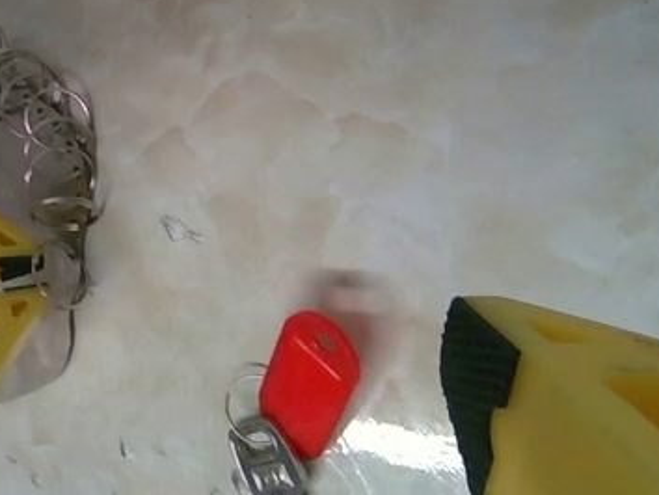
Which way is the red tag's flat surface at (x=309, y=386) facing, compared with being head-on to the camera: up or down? Down
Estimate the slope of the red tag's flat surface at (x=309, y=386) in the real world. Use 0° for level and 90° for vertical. 13°
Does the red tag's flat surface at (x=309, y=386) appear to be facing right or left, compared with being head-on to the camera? Left
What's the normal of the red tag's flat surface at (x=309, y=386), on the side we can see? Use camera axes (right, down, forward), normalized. x=-0.59, y=0.37, z=-0.72
